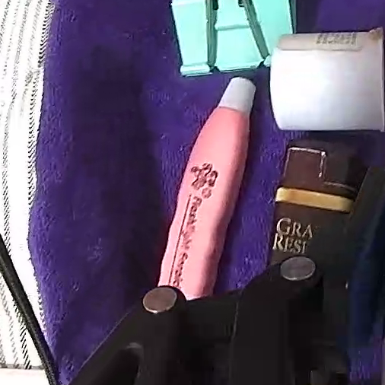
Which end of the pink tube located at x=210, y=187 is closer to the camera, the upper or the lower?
Lower
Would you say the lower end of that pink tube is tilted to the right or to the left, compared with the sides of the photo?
Left
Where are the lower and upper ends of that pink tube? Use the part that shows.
x=185, y=297 and x=245, y=78
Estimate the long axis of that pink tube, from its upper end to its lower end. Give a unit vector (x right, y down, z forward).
[-0.31, 0.94, -0.12]
